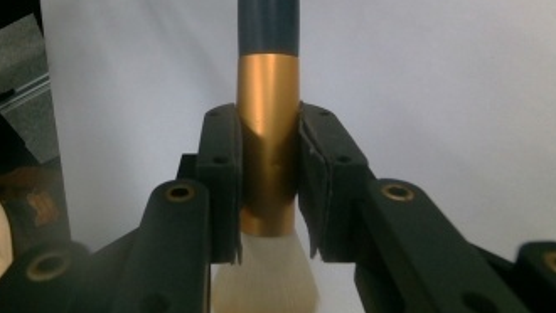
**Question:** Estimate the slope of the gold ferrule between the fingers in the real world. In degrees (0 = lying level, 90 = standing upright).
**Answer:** 36°

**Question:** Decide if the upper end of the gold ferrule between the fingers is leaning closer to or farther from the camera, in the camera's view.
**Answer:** closer to the camera

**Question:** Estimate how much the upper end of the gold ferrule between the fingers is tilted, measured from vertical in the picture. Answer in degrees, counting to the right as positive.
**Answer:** -2

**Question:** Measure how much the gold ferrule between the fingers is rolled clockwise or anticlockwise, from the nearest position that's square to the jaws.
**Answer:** anticlockwise by 3°

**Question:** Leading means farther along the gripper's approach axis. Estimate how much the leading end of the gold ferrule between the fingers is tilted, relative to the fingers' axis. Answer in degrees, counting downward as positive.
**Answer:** -75

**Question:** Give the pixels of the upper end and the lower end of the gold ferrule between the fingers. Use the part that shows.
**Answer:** [266, 54] and [273, 236]

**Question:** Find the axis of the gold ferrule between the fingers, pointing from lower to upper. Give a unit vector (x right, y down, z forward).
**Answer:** (-0.03, -0.98, -0.18)

